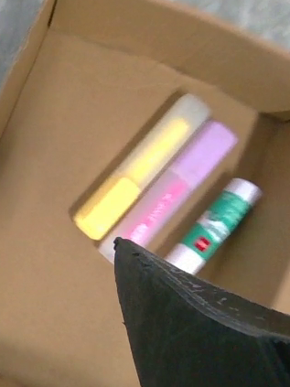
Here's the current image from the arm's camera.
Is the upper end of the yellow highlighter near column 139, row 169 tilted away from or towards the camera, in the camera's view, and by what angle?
17° away
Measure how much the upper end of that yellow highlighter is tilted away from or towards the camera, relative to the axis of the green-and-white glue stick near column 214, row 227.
2° away
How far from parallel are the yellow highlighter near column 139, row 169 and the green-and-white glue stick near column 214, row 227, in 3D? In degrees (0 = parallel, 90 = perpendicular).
3°
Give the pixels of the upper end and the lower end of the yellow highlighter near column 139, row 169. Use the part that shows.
column 201, row 100 and column 83, row 232
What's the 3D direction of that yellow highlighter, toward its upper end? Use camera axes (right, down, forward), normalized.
[0.63, -0.74, 0.25]
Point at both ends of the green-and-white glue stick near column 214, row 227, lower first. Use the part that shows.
column 179, row 269 and column 250, row 182
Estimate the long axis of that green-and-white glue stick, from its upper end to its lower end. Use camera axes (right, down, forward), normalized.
[-0.60, 0.77, -0.22]
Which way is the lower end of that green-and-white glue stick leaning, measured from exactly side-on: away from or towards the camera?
Towards
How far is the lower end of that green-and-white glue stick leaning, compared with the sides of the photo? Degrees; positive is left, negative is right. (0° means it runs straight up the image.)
39
